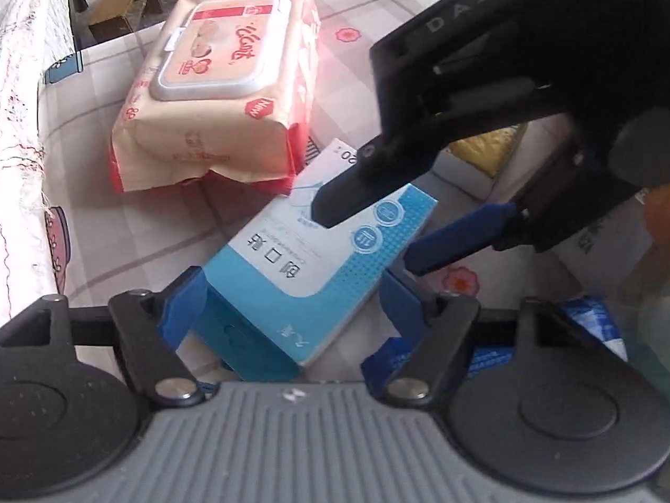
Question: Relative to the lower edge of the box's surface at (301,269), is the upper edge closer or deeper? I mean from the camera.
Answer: deeper

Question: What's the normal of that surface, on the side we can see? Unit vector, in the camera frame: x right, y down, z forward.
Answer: (0.02, -0.41, -0.91)

